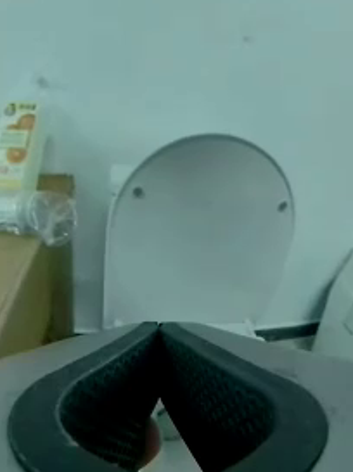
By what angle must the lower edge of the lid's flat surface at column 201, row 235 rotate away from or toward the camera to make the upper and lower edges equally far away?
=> Turn it toward the camera by 27°.
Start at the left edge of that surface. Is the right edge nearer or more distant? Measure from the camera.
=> More distant.
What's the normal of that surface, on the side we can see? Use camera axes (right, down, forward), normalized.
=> (0.20, 0.43, -0.88)
